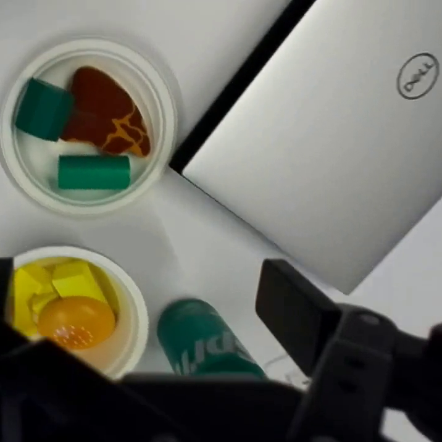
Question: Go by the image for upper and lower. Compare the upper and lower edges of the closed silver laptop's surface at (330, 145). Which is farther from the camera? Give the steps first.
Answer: Normal (right, down, forward): x=0.38, y=0.33, z=-0.87
Result: lower

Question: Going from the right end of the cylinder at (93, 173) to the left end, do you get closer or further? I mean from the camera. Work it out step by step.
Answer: Ends: left (56, 173); right (130, 173)
Axis, right to left (right, down, forward): x=-0.90, y=0.01, z=-0.43
Result: closer

